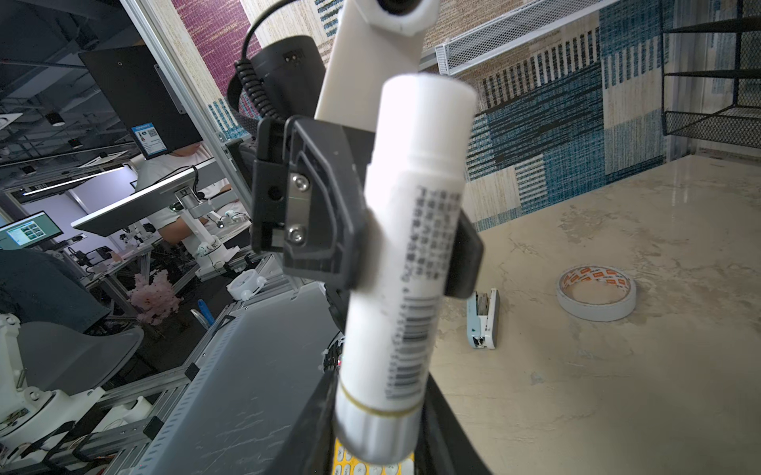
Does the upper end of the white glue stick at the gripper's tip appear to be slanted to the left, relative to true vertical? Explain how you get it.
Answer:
Ends: upper (435, 74); lower (369, 462)
Axis, lower to upper (right, down, forward): [0.17, -0.98, -0.12]
Up: [-0.37, -0.83, -0.41]
Result: No.
